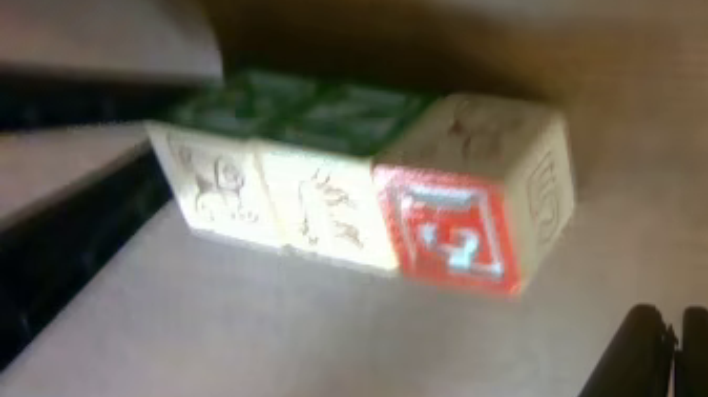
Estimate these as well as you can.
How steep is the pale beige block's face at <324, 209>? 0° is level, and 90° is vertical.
3°.
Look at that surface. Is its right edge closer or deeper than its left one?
Closer.
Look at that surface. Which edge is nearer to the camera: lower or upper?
Upper.
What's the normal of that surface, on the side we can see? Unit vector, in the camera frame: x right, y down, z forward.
x=-0.59, y=0.54, z=-0.60
